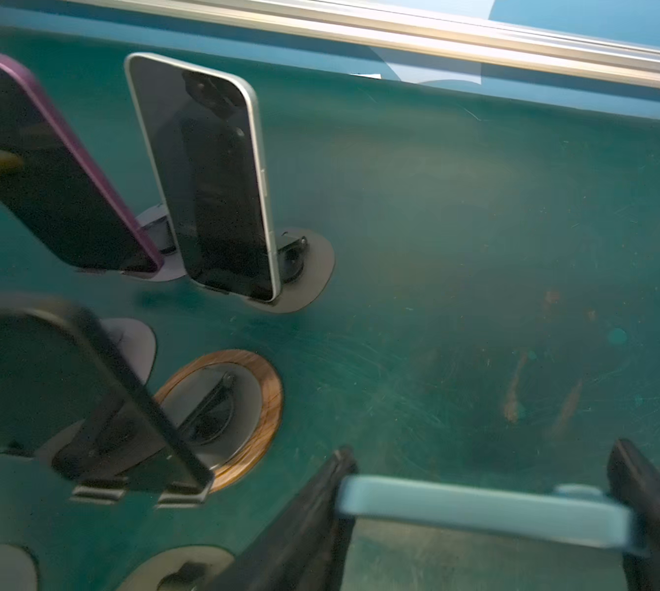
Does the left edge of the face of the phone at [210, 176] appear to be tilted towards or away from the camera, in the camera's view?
Away.
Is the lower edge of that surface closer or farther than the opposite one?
Farther.
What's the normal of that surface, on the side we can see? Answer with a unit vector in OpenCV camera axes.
[-0.44, 0.58, -0.69]
